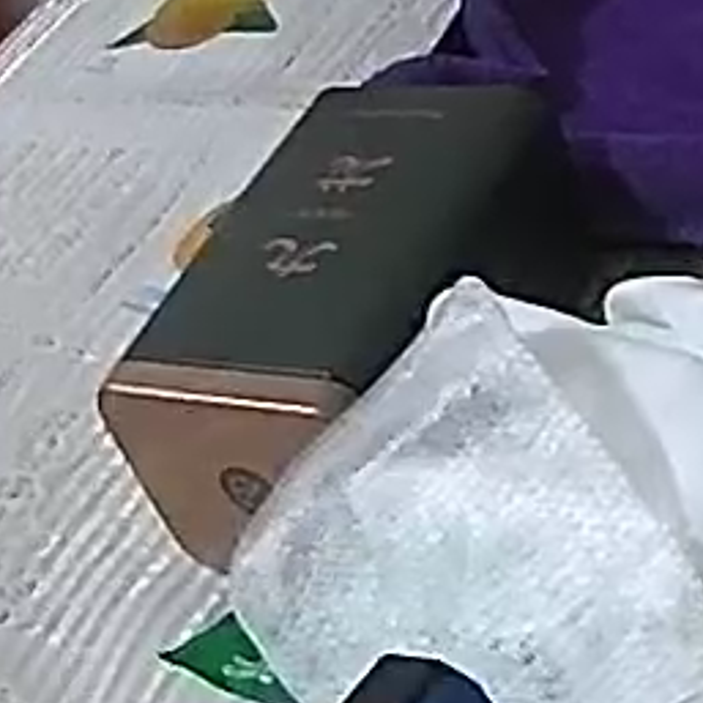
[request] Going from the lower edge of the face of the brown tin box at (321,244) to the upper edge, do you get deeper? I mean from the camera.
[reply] yes
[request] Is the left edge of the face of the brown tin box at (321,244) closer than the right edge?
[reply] no
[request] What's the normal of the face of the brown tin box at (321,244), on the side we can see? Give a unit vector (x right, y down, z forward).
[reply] [-0.36, -0.72, -0.59]
